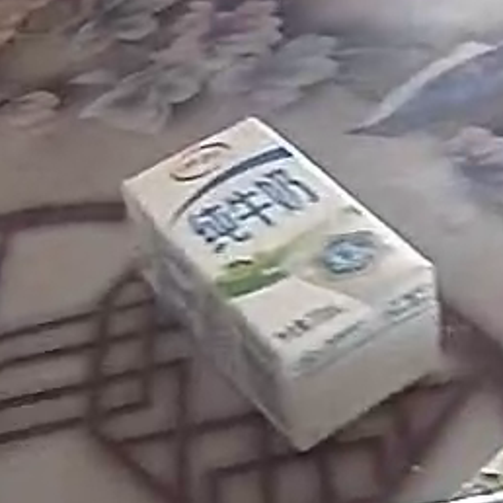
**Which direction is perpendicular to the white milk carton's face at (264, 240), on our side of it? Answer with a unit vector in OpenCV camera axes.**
(-0.16, -0.78, -0.60)

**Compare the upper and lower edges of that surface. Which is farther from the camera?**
upper

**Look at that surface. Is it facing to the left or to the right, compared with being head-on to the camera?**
left

